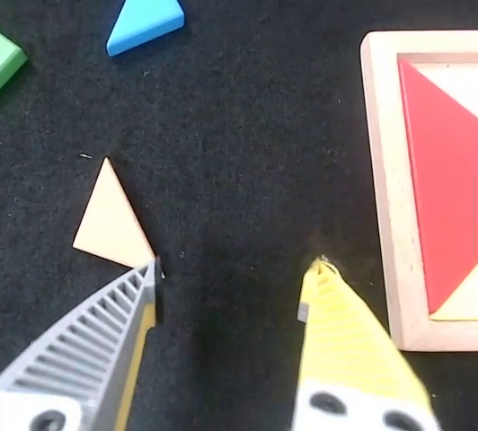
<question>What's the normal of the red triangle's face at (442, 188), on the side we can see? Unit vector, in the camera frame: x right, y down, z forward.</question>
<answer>x=0.11, y=-0.19, z=-0.98</answer>
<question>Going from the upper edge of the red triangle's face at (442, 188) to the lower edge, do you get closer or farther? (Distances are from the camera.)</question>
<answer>Closer.</answer>
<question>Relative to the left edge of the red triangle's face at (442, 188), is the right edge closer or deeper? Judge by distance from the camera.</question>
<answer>Deeper.</answer>
